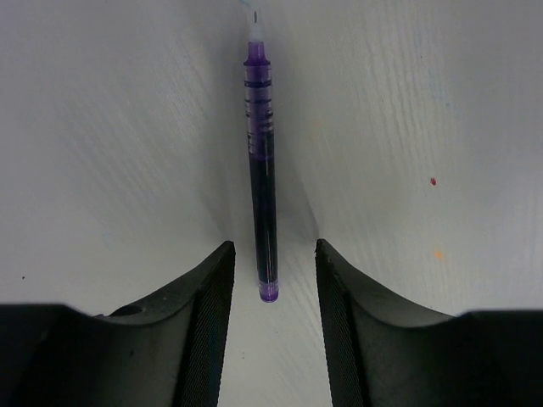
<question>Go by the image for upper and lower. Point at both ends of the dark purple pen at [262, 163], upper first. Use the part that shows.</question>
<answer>[254, 10] and [269, 302]</answer>
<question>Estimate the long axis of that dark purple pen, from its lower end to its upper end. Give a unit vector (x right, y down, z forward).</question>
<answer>(-0.03, -0.86, -0.50)</answer>
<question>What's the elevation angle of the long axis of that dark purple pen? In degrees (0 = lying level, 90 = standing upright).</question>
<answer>1 degree</answer>
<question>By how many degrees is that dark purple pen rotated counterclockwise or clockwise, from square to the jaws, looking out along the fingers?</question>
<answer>counterclockwise by 1 degree</answer>
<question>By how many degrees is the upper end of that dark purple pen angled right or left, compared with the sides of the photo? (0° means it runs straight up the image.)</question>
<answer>left by 3 degrees</answer>
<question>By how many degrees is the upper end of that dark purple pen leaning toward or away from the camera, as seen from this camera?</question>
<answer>toward the camera by 28 degrees</answer>
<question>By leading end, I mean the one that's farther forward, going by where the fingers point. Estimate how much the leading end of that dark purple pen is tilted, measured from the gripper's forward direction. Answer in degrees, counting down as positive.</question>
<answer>-70</answer>
